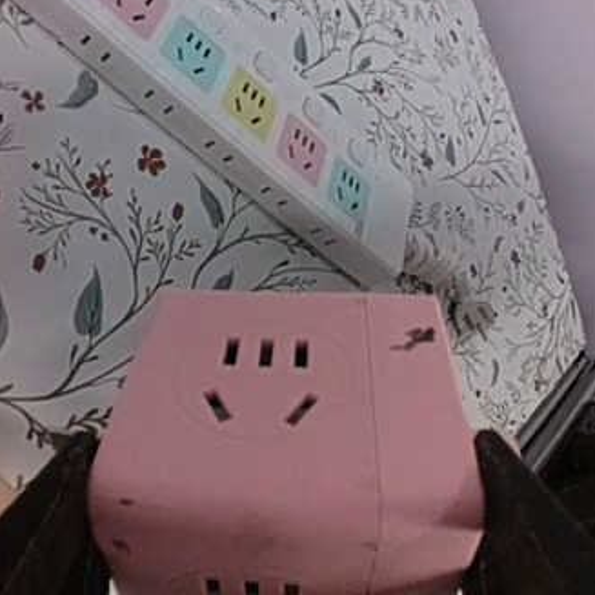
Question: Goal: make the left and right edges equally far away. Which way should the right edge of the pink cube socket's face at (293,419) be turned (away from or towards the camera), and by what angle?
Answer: turn it 3 degrees towards the camera

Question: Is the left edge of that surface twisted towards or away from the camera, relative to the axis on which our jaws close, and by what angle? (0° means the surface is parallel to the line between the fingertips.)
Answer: 1 degree towards

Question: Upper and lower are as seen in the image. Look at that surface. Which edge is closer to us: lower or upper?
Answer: lower

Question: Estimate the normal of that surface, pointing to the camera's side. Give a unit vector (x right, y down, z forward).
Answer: [0.04, -0.80, -0.60]

